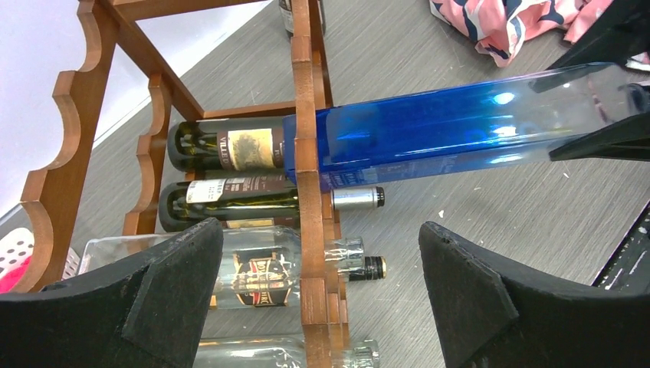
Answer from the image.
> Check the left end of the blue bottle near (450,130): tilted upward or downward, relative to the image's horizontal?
downward
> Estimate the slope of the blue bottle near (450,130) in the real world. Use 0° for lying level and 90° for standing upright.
5°
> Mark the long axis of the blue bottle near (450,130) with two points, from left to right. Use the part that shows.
(314,151) and (639,101)
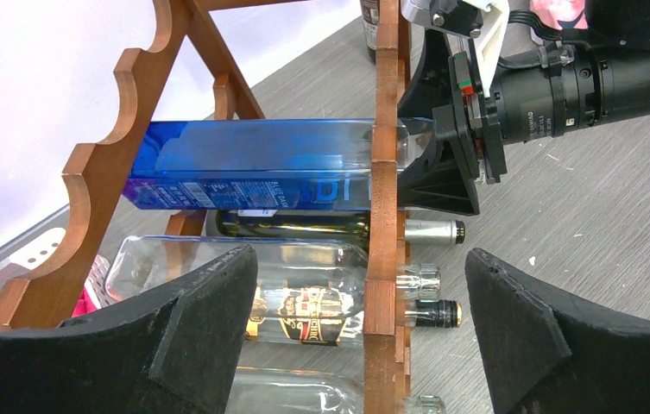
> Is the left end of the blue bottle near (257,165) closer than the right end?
no
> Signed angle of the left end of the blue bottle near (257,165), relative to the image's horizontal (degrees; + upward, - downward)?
-1
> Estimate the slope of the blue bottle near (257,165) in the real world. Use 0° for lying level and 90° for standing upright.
1°
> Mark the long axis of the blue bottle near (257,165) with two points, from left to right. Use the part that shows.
(120,168) and (373,163)
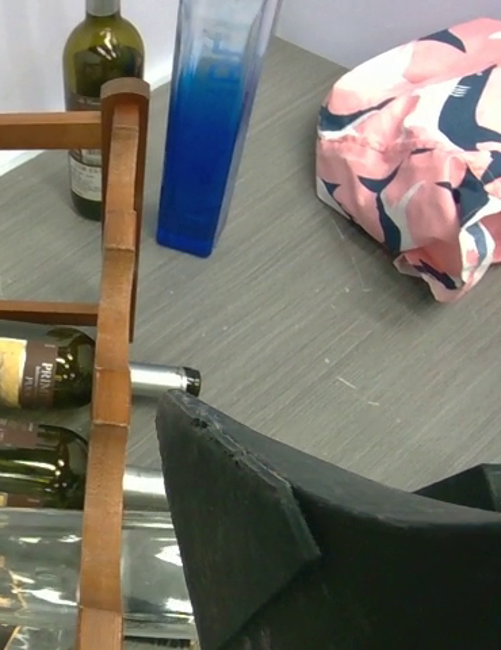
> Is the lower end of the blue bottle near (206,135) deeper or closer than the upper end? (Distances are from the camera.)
deeper
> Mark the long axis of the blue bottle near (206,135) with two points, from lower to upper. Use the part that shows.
(185,254) and (229,0)
